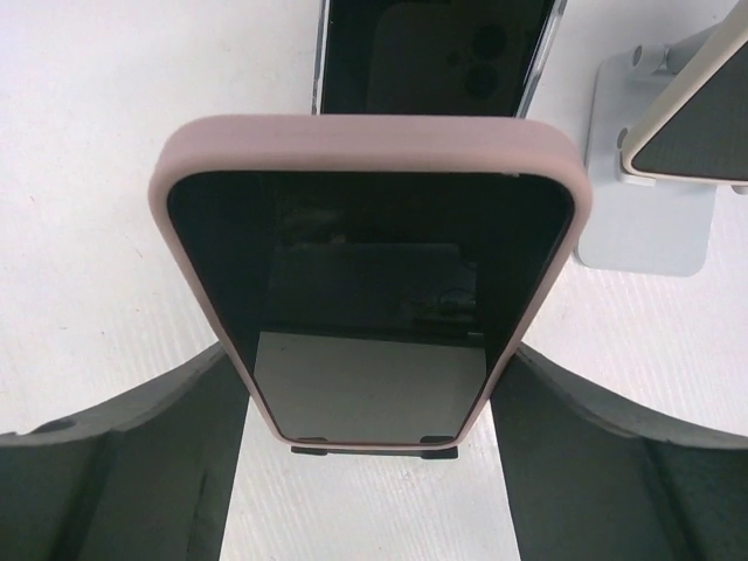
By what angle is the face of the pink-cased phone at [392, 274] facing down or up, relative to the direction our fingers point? down by 3°
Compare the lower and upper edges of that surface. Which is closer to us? the upper edge
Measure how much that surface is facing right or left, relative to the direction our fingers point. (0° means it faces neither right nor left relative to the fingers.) left by 1°
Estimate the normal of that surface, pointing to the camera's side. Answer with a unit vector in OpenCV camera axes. x=-0.01, y=0.80, z=-0.60
